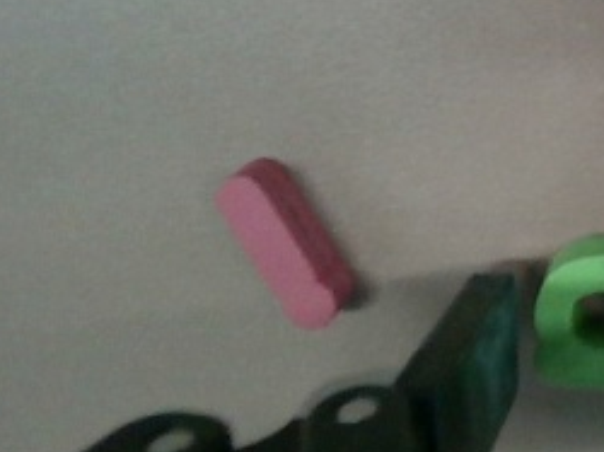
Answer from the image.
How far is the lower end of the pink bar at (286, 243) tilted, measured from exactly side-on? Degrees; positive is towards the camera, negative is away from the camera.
-7
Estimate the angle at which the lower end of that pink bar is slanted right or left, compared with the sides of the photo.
31° right.
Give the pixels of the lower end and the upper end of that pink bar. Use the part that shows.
(332, 319) and (241, 167)
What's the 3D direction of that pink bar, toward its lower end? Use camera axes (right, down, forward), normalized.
x=0.50, y=0.86, z=0.11
